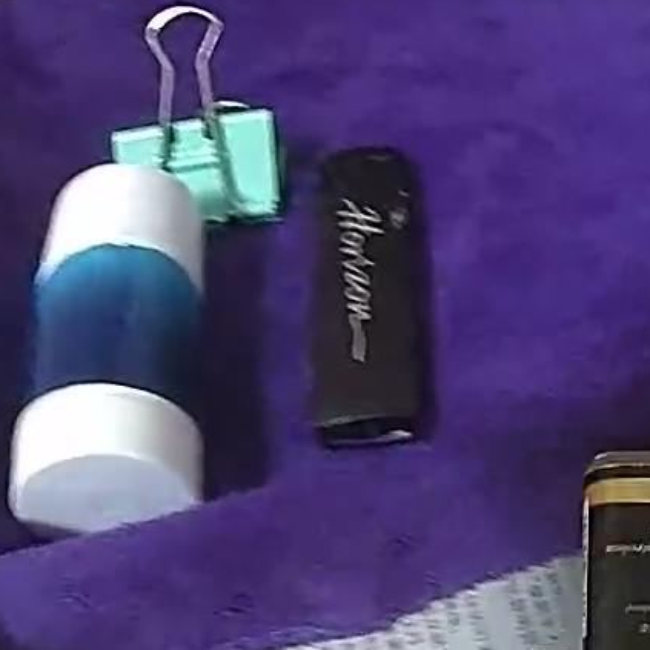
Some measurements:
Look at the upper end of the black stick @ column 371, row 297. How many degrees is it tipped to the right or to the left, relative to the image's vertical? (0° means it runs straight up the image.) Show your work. Ends: upper column 373, row 147; lower column 374, row 446
Result: 0°
